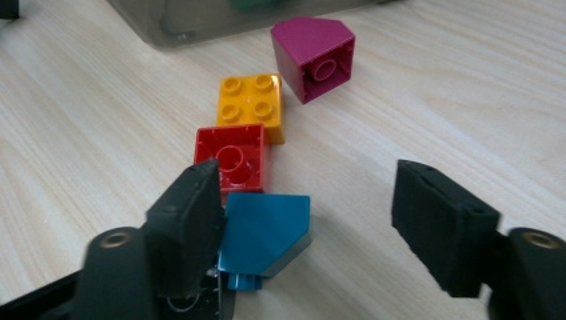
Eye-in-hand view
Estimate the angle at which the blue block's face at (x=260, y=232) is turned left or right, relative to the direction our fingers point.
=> Left by 10°
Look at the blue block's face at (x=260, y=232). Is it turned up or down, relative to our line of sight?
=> Up
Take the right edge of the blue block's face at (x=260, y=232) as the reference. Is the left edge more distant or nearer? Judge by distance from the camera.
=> More distant
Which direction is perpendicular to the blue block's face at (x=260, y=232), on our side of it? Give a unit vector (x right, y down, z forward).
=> (-0.13, -0.40, -0.91)
